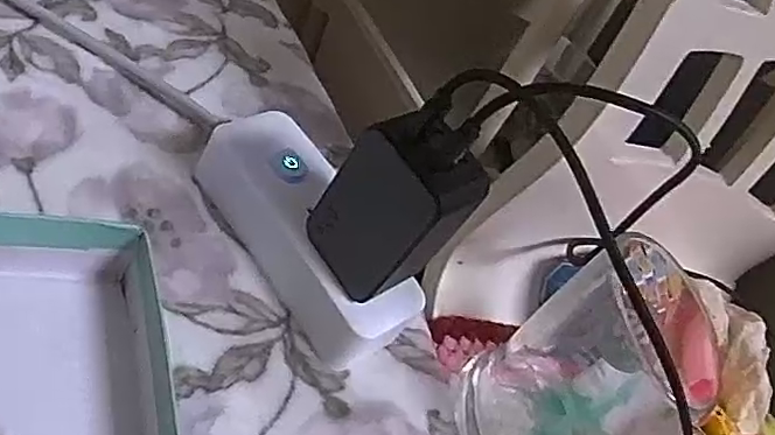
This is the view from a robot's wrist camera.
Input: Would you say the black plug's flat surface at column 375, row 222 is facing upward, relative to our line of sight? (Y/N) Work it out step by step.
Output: Normal (right, down, forward): x=-0.60, y=0.30, z=-0.74
Result: N
